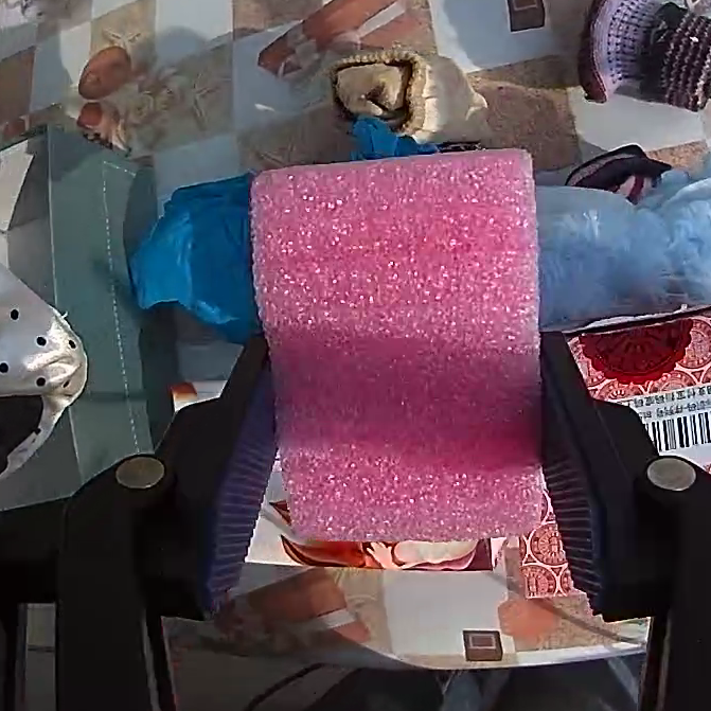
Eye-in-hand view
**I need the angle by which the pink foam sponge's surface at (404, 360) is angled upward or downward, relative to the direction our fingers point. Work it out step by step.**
Normal (right, down, forward): (-0.18, 0.32, -0.93)
Fingers: (0.07, -0.50, 0.86)
Result: 11° up

